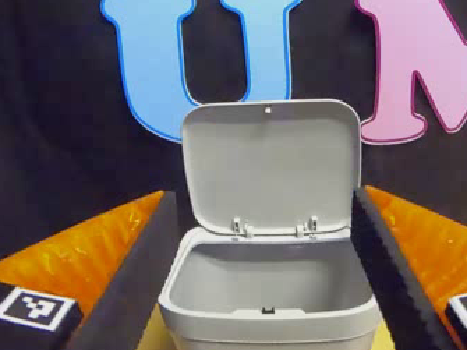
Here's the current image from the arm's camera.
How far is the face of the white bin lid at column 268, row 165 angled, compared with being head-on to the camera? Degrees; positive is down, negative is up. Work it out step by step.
Normal (right, down, forward): (-0.10, 0.49, -0.86)
Result: 28
